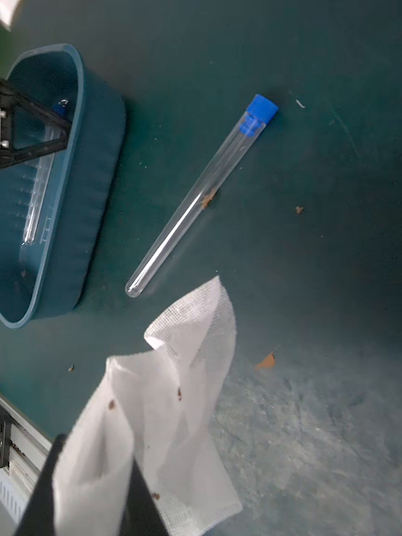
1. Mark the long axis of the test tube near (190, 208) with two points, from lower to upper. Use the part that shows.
(128, 295) and (268, 100)
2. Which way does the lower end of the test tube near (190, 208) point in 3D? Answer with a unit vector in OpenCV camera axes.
(-0.61, 0.73, 0.31)
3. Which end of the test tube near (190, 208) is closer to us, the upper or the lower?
Upper
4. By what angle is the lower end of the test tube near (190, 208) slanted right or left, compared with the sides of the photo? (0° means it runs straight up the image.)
36° left
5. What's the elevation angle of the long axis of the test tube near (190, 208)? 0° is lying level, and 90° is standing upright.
1°
